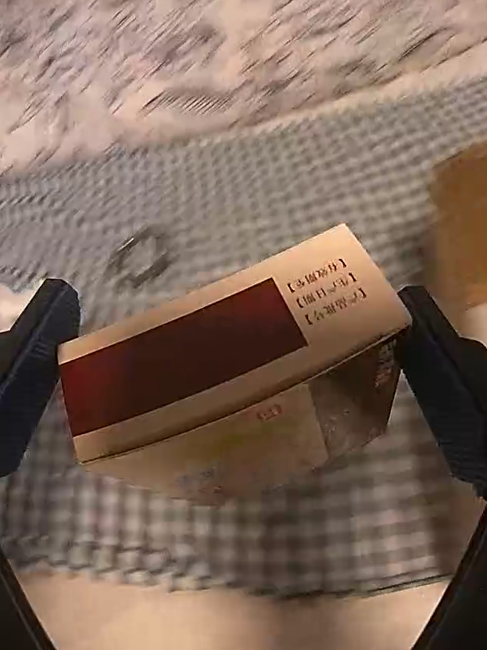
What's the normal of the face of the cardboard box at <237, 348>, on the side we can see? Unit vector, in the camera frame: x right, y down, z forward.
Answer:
[-0.14, -0.43, -0.89]
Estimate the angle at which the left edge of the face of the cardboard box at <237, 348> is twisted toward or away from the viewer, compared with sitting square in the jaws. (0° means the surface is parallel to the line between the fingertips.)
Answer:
away from the viewer by 9°
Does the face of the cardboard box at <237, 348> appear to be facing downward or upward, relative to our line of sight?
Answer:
upward
